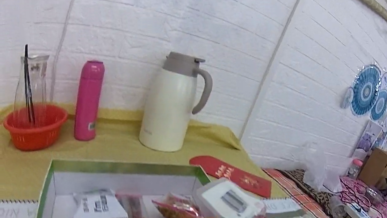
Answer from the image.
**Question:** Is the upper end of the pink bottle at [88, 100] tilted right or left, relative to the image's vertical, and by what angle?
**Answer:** 10° right

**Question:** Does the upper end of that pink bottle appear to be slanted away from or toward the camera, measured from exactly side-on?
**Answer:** toward

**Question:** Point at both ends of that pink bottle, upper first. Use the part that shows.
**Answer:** [96, 60] and [83, 140]

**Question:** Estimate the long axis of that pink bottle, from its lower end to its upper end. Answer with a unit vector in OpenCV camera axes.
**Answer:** (0.27, -0.95, -0.16)

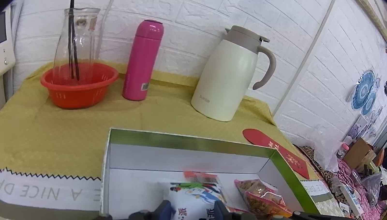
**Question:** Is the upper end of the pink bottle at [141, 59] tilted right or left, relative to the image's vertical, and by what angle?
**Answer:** 15° right

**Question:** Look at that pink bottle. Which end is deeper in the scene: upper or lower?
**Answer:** lower

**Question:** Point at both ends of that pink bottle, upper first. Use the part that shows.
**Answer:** [154, 20] and [132, 100]

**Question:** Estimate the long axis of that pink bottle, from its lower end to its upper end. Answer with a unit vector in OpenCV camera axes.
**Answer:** (0.32, -0.88, -0.35)

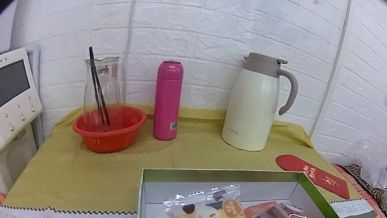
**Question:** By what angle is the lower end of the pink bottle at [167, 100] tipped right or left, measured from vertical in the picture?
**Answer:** 5° left

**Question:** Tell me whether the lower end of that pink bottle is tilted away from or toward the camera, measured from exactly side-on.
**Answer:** away

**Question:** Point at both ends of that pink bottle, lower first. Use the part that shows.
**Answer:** [165, 140] and [171, 60]

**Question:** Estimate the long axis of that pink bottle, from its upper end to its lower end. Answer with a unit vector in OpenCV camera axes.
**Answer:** (-0.11, 0.96, 0.26)

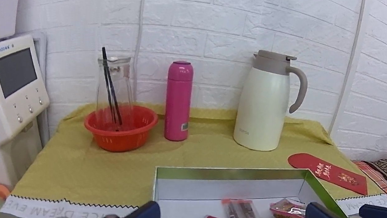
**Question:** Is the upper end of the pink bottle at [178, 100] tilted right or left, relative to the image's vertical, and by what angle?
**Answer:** 4° right

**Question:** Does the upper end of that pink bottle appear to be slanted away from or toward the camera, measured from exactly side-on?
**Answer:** toward

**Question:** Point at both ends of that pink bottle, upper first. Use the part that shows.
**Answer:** [181, 60] and [175, 141]

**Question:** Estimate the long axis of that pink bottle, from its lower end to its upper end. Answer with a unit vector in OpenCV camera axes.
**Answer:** (0.08, -0.95, -0.29)

